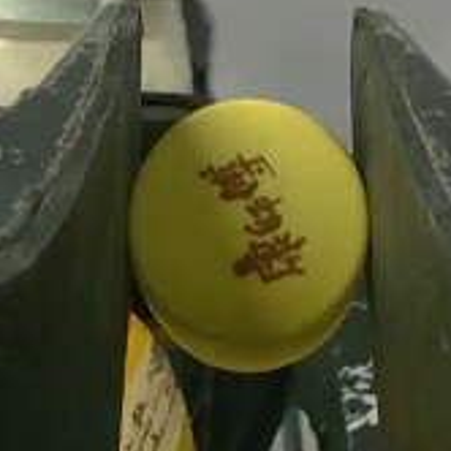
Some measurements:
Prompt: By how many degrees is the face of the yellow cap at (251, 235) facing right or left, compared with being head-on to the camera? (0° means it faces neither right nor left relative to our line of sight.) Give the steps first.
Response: Normal (right, down, forward): x=-0.03, y=-0.14, z=-0.99
Result: 0 degrees.

